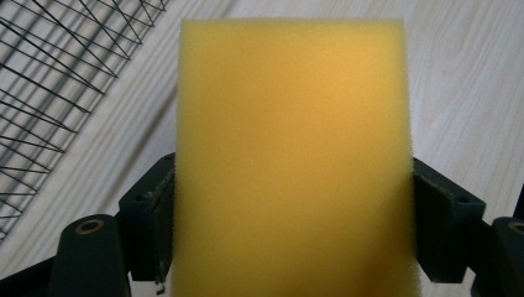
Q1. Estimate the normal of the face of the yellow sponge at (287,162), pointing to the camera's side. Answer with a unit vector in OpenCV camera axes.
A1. [0.01, -0.05, -1.00]

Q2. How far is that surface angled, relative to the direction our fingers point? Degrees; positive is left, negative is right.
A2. -1

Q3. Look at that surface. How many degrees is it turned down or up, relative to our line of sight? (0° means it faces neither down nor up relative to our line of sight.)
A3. 0 deg

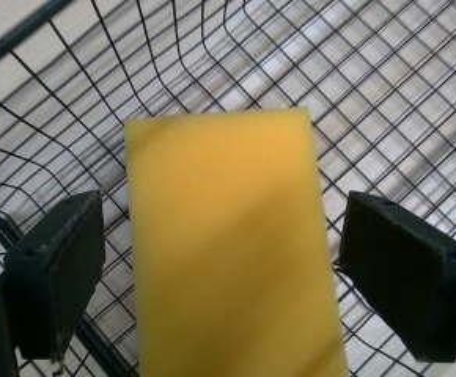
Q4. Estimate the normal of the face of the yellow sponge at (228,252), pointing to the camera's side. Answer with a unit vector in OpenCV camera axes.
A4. [0.11, -0.17, -0.98]

